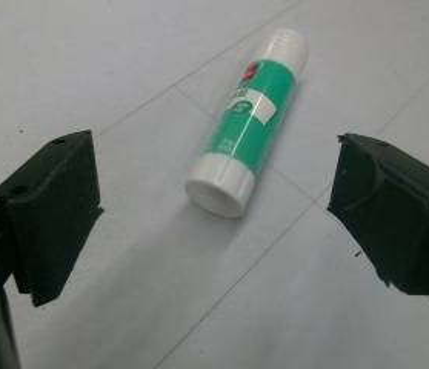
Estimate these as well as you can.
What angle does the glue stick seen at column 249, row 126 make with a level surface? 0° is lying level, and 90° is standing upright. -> 2°.
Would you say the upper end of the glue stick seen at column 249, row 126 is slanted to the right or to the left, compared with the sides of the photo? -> Right.
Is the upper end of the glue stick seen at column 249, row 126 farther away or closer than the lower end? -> Farther away.
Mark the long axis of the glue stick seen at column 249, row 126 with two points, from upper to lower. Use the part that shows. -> column 296, row 32 and column 206, row 208
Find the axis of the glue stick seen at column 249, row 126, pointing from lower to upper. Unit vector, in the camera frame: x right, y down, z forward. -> [0.41, -0.79, 0.45]
